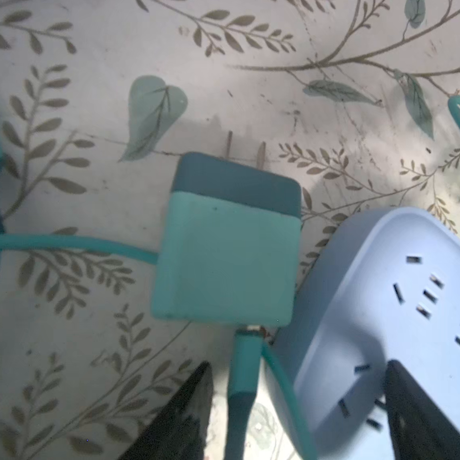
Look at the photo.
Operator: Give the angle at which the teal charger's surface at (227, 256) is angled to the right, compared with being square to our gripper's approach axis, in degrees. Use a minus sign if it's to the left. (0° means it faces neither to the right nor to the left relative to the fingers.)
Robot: 24
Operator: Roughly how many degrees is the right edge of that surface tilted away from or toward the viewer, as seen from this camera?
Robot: 6° away from the viewer
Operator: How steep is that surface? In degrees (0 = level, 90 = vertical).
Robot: 5°
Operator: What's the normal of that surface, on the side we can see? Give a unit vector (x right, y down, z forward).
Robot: (0.12, -0.09, -0.99)
